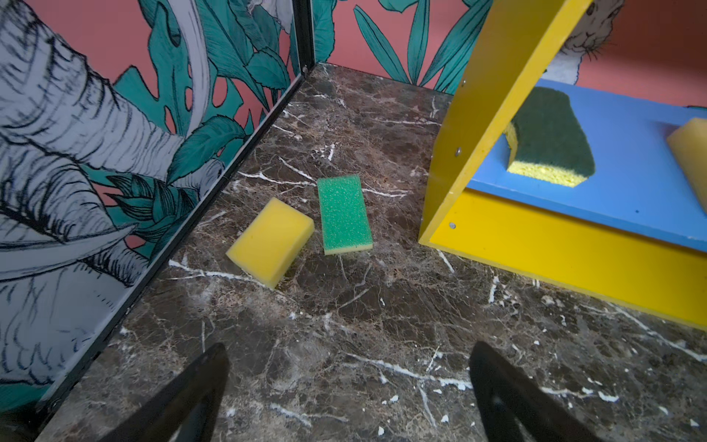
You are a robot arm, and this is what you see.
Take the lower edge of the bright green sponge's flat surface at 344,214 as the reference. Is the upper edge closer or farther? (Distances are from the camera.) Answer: farther
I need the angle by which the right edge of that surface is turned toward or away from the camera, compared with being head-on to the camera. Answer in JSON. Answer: {"direction": "away", "degrees": 3}
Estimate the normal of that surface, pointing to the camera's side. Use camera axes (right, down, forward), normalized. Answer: (0.07, -0.49, -0.87)
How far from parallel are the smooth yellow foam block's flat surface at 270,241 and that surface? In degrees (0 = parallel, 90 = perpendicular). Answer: 0°
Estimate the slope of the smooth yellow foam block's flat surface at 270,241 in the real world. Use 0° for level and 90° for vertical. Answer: 1°
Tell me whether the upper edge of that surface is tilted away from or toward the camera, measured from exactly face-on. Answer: away
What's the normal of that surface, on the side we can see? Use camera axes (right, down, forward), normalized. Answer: (0.07, -0.50, -0.86)
